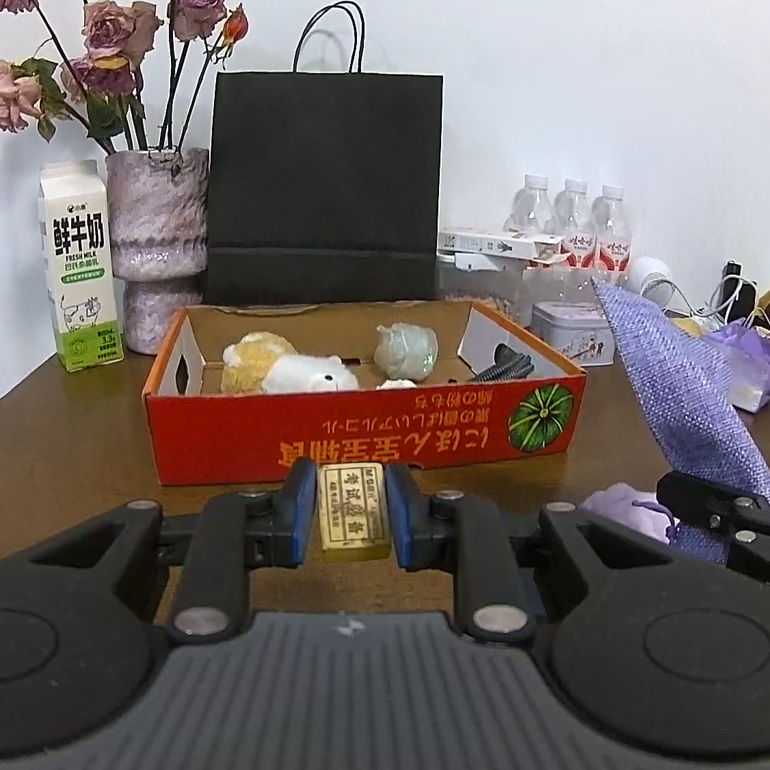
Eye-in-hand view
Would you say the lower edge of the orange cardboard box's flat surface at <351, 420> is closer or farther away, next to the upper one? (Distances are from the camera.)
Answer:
Farther away
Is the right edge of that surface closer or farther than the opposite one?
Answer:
Farther
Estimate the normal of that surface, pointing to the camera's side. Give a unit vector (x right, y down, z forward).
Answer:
[0.25, 0.45, -0.86]
